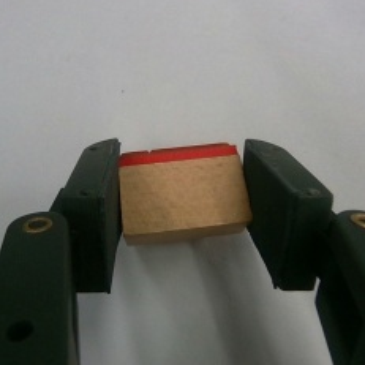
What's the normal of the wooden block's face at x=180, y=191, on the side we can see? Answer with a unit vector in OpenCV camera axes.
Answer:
[0.06, -0.33, -0.94]
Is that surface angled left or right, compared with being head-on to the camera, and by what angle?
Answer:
right by 4°
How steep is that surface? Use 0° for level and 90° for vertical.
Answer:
3°
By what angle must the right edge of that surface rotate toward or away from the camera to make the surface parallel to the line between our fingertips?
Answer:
turn it away from the camera by 1°
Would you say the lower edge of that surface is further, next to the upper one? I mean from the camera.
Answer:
no
